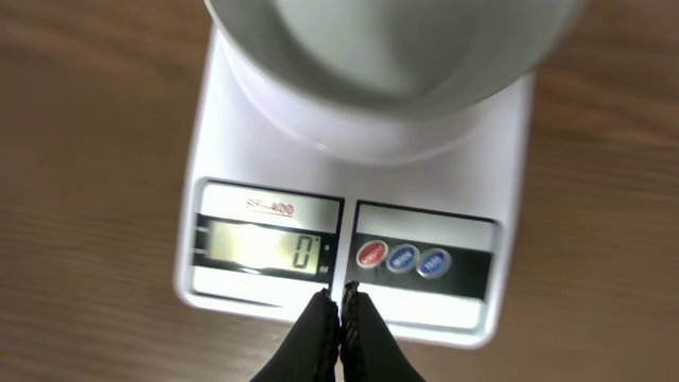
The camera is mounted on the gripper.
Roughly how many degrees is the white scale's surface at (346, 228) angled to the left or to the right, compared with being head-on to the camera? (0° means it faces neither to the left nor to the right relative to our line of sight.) 1 degree right
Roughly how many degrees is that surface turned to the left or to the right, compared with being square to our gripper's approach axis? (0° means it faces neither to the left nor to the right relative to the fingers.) 0 degrees
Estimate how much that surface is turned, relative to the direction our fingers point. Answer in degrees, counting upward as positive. 24
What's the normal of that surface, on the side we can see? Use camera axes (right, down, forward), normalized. x=-0.01, y=0.04, z=-1.00
